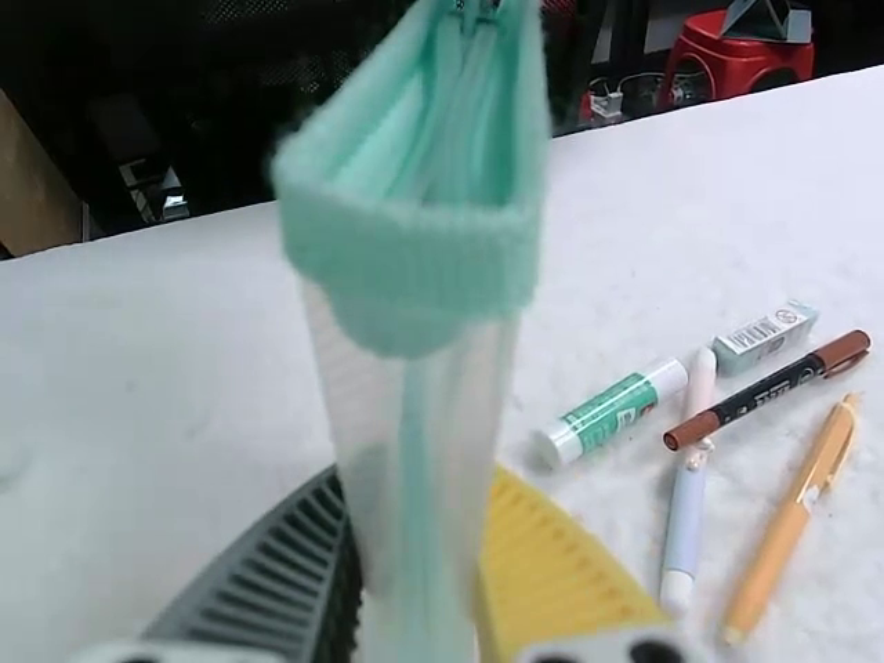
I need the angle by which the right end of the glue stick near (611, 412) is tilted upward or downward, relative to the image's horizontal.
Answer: Up by 33°
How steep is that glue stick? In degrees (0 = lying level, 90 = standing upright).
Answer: 2°
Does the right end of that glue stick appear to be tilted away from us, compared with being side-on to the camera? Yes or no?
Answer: Yes
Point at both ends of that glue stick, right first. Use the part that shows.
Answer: (683, 365) and (542, 457)
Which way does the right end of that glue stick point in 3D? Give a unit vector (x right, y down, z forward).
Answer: (0.82, -0.41, 0.40)
